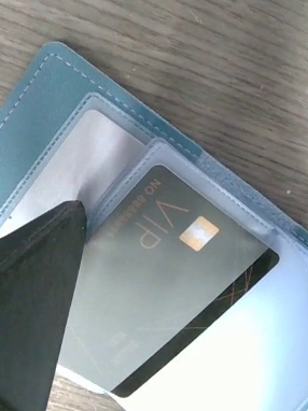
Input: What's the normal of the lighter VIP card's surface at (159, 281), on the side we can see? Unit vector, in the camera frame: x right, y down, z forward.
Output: [-0.10, 0.45, -0.89]
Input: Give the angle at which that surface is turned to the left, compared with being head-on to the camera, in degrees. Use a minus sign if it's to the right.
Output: 6
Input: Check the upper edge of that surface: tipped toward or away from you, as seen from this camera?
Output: Toward.
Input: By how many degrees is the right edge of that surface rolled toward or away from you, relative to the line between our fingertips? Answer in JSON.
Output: {"direction": "none", "degrees": 0}
